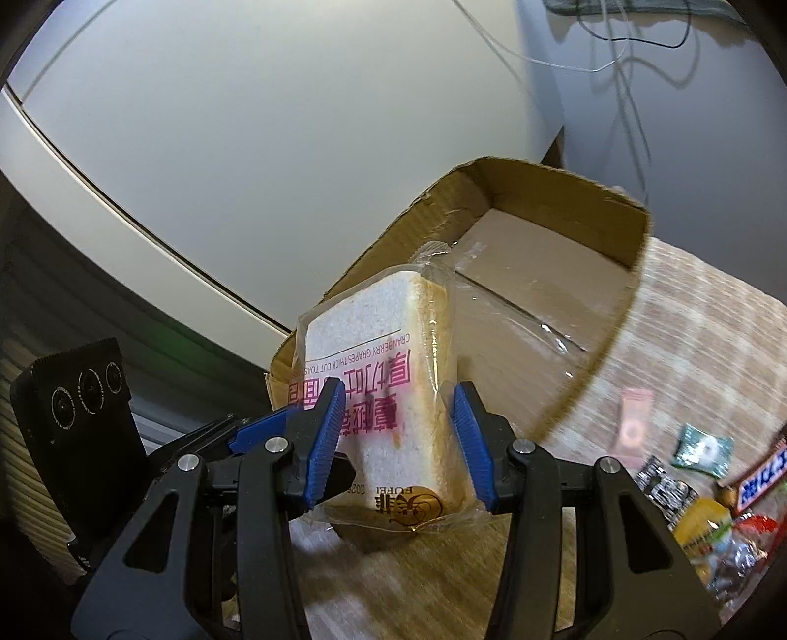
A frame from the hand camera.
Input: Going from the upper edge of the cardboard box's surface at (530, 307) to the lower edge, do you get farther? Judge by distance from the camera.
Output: No.
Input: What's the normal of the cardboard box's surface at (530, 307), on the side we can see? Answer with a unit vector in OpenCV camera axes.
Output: [-0.48, -0.46, -0.74]
